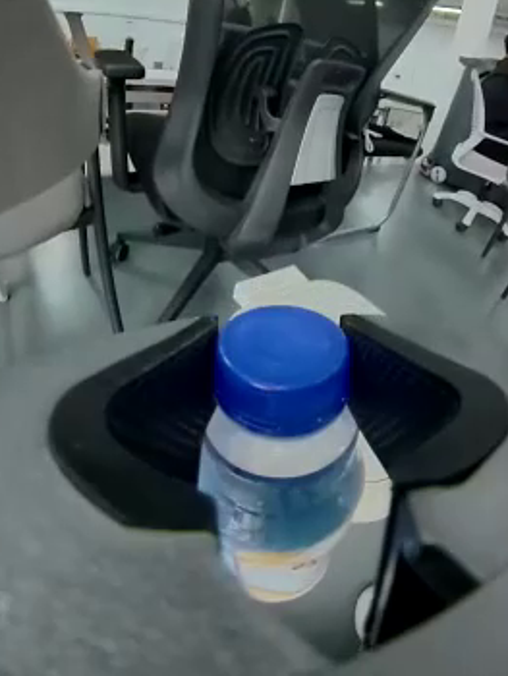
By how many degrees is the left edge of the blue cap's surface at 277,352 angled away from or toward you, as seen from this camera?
Toward by 3°.

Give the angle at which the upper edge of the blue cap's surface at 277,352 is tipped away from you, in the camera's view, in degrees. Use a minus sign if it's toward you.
33

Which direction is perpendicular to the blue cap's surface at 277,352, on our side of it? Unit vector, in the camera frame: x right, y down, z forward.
x=0.00, y=-0.58, z=-0.81

